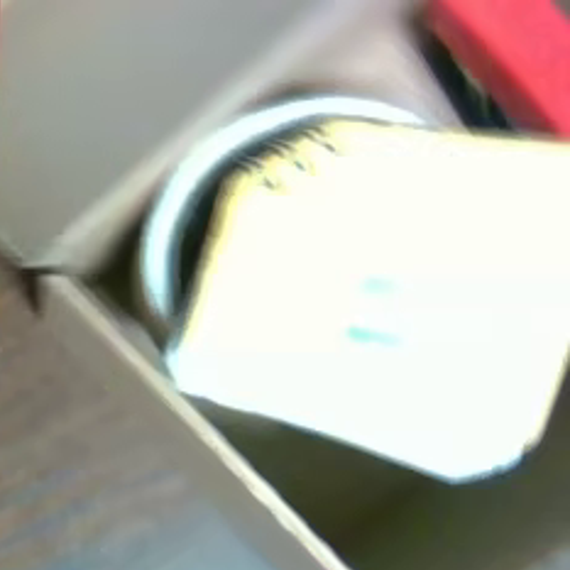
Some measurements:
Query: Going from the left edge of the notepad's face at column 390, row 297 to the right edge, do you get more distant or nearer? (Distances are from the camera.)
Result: More distant.
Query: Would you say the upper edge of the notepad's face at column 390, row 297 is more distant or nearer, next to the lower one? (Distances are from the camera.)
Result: More distant.
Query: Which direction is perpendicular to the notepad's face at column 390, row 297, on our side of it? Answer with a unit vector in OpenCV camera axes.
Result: (0.29, -0.19, -0.94)
